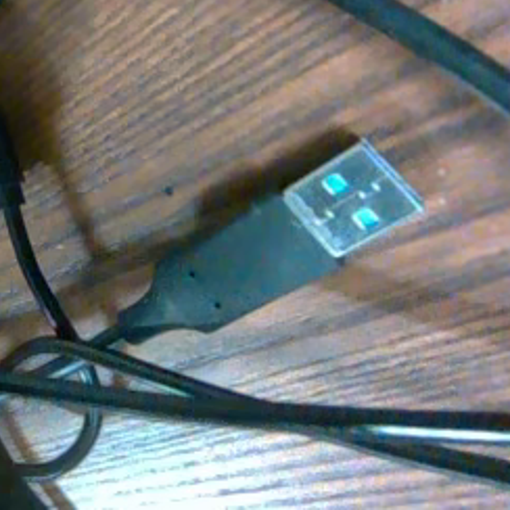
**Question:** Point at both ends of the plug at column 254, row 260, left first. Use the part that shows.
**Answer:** column 121, row 332 and column 403, row 179

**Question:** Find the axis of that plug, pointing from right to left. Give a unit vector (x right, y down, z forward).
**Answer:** x=-0.80, y=0.50, z=0.33

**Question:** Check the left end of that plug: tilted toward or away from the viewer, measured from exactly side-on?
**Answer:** Away

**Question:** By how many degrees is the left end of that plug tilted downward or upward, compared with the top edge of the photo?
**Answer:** 28° down

